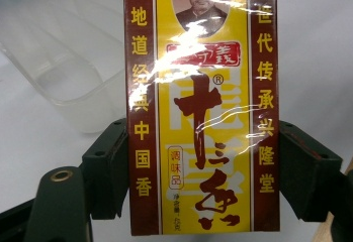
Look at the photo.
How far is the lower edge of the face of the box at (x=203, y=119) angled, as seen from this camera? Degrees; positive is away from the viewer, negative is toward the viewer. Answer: 2
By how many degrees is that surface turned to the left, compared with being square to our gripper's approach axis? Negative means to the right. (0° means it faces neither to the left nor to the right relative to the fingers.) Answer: 0
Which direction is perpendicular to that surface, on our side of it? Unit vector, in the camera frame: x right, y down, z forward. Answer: x=0.00, y=0.04, z=-1.00
